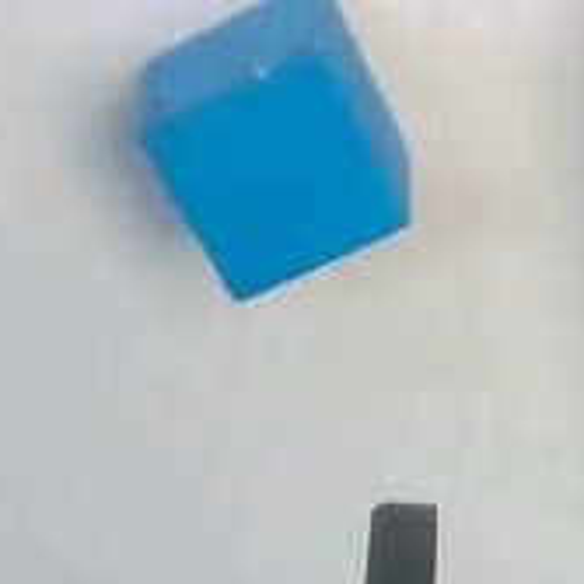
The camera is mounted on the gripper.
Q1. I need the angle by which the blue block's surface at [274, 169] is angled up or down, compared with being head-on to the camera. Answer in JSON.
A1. {"direction": "down", "degrees": 22}

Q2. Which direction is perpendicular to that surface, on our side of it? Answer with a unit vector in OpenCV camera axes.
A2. x=-0.04, y=0.43, z=-0.90

